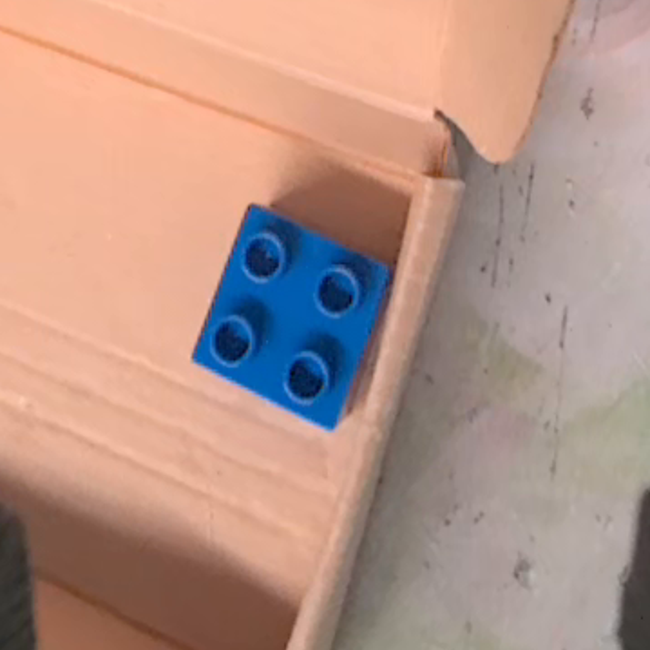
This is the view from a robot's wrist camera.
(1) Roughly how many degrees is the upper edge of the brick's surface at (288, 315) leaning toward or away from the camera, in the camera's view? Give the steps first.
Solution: Normal (right, down, forward): x=-0.16, y=0.02, z=-0.99
Result: toward by 1 deg
